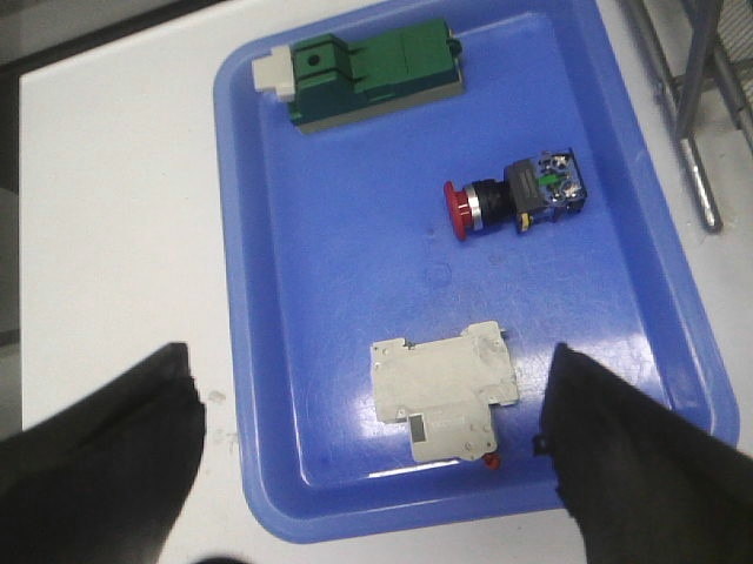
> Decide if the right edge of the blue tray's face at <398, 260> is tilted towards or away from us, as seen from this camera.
Towards us.
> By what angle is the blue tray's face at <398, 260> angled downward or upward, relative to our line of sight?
16 degrees upward.
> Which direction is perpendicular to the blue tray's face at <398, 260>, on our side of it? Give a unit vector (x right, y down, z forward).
(-0.25, -0.23, -0.94)
